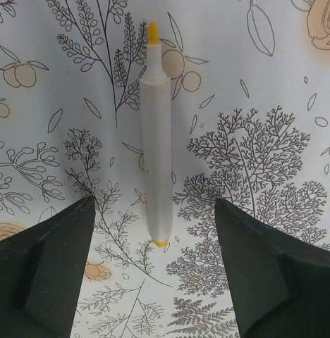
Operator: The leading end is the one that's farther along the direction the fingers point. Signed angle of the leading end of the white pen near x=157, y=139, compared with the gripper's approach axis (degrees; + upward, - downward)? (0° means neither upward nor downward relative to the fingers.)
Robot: 73
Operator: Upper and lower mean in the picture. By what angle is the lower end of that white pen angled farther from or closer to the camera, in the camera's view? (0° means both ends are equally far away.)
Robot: 31 degrees farther from the camera
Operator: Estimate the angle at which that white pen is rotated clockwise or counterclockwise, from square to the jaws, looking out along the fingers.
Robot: 2 degrees counterclockwise
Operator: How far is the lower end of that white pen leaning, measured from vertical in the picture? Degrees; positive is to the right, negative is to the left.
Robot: 2
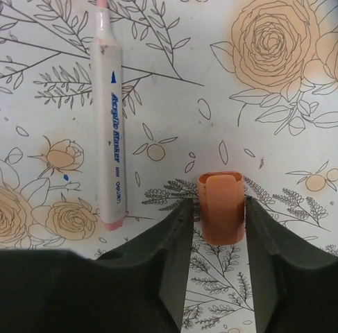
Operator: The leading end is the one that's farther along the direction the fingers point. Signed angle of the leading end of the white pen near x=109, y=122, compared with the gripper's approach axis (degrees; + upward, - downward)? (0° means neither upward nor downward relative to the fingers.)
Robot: 62
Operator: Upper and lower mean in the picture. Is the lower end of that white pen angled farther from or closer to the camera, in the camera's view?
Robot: Farther from the camera
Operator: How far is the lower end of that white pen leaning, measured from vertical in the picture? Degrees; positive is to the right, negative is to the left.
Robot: 2
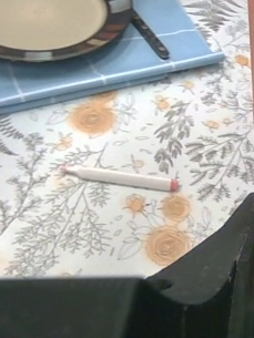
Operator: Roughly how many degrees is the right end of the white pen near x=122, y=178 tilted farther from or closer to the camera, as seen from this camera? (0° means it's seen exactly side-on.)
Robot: 5 degrees closer to the camera
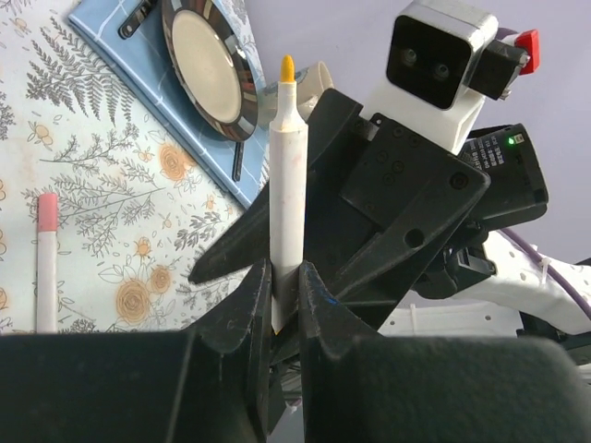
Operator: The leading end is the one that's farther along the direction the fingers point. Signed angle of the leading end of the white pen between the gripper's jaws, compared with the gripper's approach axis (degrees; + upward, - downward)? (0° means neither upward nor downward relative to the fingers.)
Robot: 67
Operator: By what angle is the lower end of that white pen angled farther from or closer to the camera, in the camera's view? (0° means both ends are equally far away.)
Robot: 27 degrees farther from the camera
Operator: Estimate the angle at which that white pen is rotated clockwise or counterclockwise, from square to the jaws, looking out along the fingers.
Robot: 1 degree clockwise
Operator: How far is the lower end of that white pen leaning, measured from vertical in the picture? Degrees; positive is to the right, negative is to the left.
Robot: -1
